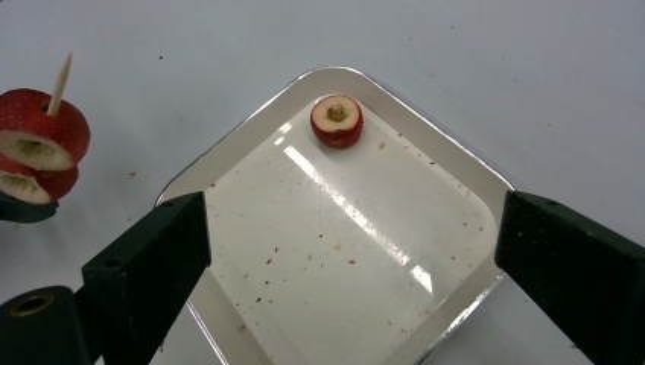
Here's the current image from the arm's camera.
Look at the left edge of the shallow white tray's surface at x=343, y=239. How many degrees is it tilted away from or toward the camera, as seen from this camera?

7° away from the camera.

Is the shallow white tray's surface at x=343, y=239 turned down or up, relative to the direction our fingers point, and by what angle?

41° up.

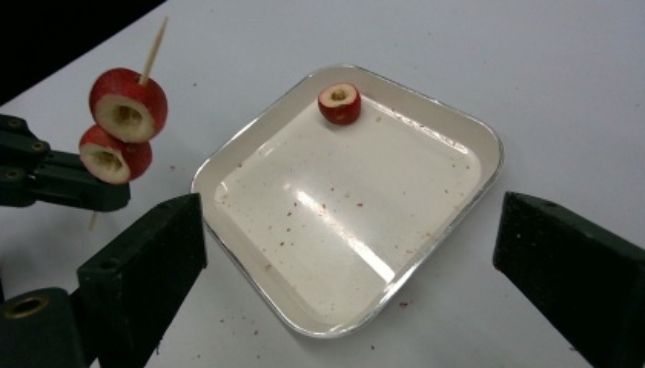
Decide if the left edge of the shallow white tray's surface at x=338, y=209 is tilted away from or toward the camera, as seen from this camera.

Away from the camera.

